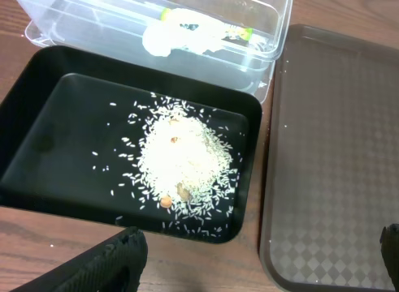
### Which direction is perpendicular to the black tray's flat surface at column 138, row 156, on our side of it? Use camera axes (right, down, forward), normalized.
[0.00, -0.37, -0.93]

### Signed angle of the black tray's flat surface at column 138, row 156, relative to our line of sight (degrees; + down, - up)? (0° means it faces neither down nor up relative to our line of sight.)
-20

